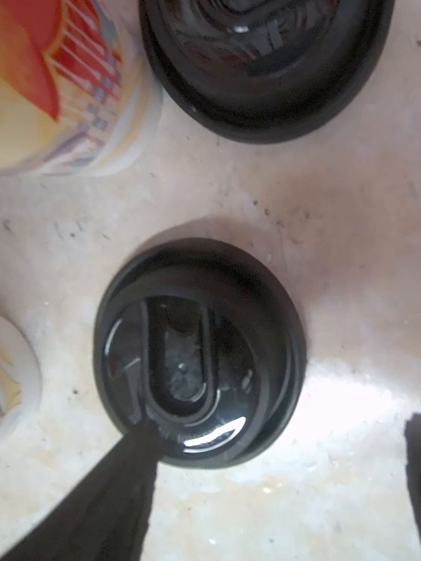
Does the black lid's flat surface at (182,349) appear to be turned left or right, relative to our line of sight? Left.
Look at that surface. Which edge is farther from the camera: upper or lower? The lower edge.
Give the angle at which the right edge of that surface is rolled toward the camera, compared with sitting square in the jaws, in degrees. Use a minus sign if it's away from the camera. 11
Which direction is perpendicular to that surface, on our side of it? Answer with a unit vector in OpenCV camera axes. (-0.38, 0.11, -0.92)
